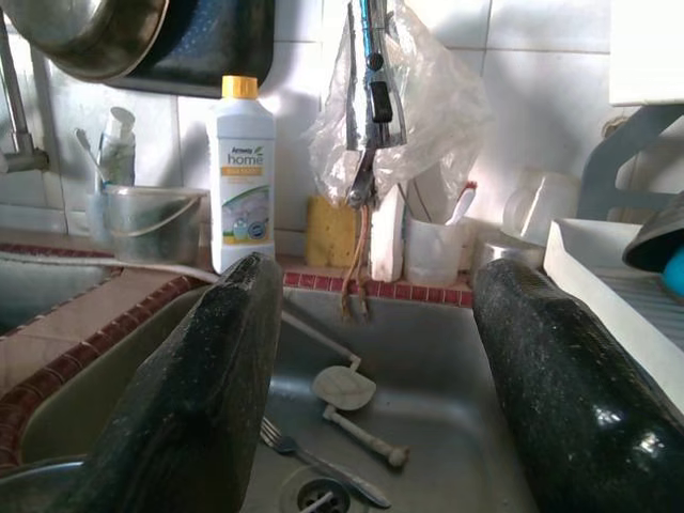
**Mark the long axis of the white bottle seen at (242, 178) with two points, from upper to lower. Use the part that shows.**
(239, 76) and (246, 272)

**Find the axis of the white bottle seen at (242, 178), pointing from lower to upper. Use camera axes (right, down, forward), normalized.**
(0.02, -0.96, -0.28)

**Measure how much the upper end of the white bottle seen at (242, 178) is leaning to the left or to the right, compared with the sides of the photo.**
Left by 2 degrees

